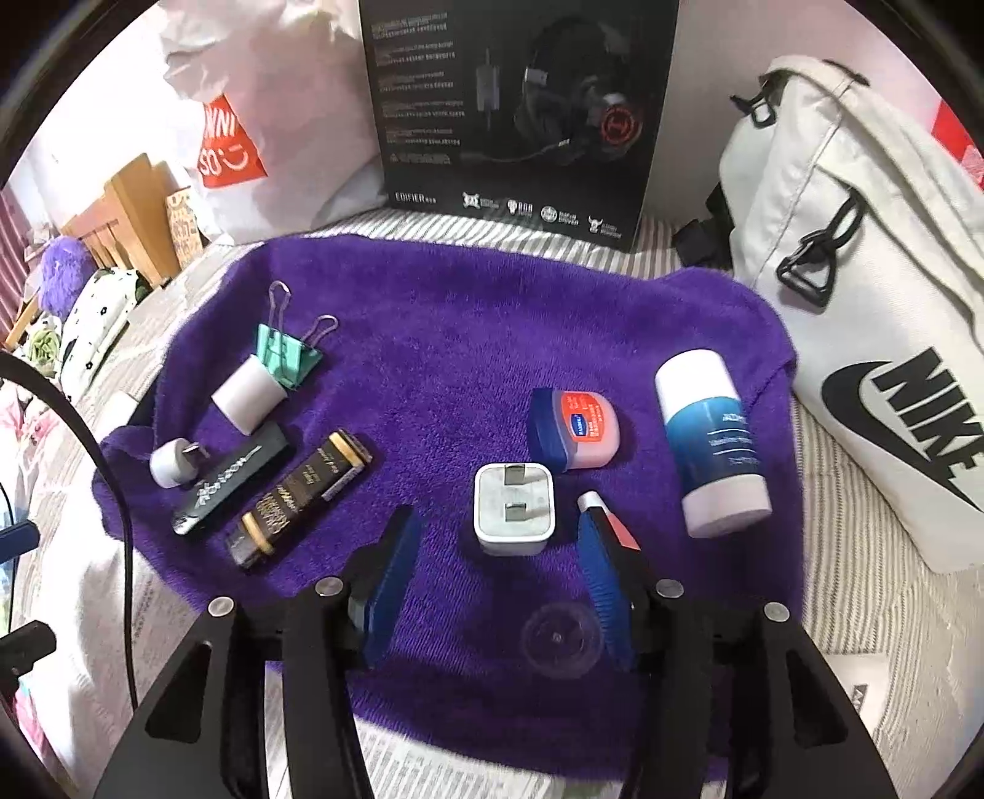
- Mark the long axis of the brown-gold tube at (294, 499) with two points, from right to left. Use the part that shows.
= (360, 442) and (230, 558)
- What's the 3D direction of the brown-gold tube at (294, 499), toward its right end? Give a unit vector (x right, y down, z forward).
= (0.70, -0.60, 0.40)
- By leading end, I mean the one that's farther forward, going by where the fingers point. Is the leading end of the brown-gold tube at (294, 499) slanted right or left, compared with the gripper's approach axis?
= right
